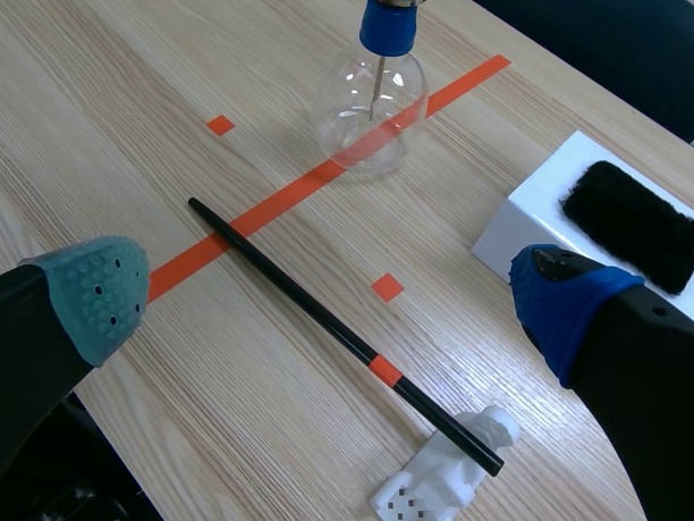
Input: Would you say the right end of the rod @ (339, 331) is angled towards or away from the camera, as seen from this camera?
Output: Towards.
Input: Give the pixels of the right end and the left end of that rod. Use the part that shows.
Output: (499, 470) and (189, 199)
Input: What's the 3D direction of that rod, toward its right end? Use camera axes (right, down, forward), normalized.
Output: [0.73, 0.57, -0.38]
